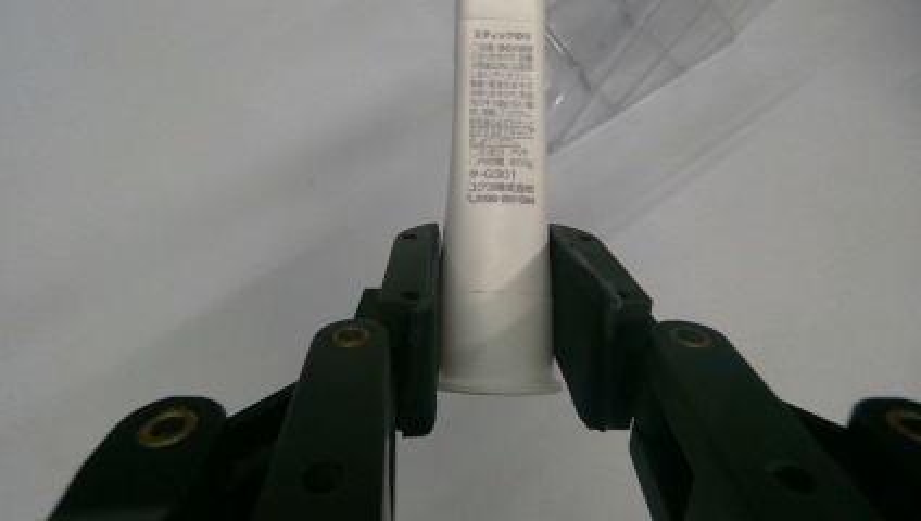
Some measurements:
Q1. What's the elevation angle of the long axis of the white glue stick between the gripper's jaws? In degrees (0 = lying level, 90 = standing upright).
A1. 8°

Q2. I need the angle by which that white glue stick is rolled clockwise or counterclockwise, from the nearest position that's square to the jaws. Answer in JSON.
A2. {"direction": "CW", "degrees": 2}

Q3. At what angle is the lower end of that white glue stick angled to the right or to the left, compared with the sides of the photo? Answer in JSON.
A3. {"direction": "left", "degrees": 2}

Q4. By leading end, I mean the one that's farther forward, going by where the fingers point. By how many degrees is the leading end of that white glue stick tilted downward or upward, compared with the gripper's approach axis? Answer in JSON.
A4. {"direction": "up", "degrees": 67}

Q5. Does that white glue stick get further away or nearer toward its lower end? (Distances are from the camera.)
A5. nearer

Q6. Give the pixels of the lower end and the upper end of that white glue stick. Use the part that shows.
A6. (491, 394) and (502, 0)

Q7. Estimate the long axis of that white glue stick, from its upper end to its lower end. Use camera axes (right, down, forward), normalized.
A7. x=-0.04, y=1.00, z=-0.09

